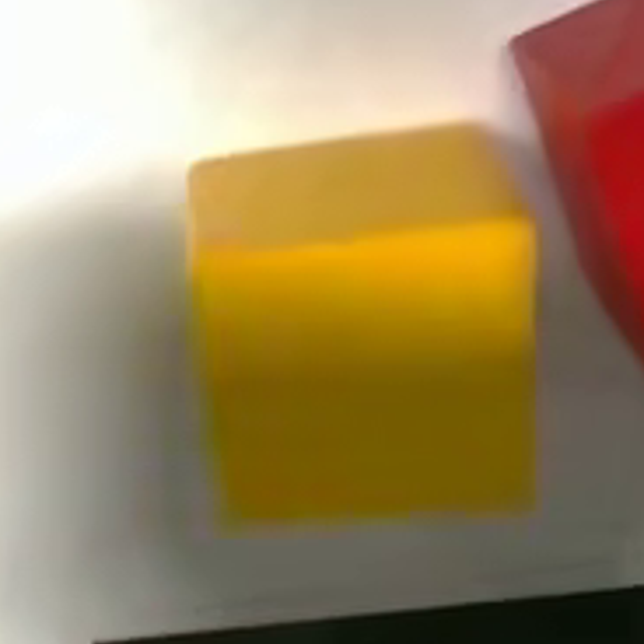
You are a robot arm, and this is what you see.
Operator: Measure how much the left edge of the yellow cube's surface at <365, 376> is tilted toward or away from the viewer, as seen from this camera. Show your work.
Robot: Normal (right, down, forward): (0.09, 0.35, -0.93)
Result: 7 degrees toward the viewer
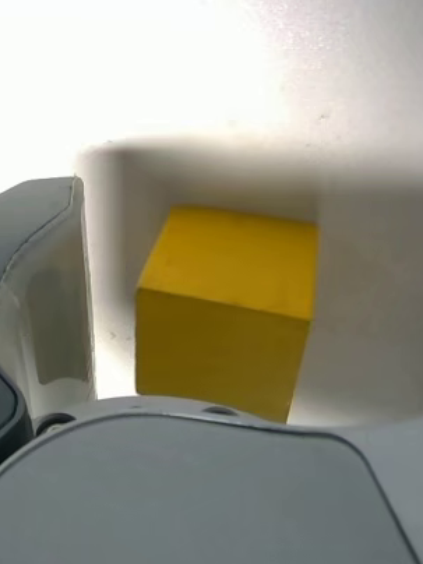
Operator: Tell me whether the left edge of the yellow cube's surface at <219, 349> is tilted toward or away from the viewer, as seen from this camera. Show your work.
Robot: Normal (right, down, forward): (-0.16, 0.51, -0.85)
Result: away from the viewer
